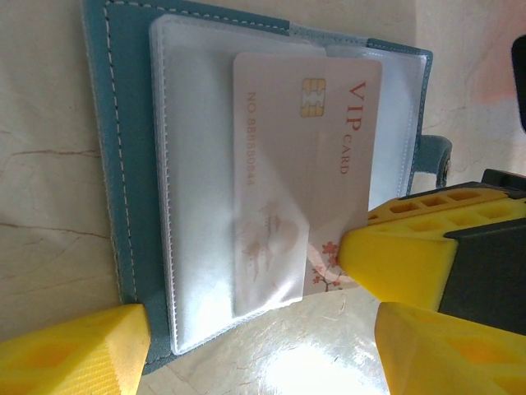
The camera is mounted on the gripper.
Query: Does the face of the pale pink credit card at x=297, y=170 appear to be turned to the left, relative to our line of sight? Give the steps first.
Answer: Normal (right, down, forward): x=0.52, y=0.32, z=-0.79
Result: No
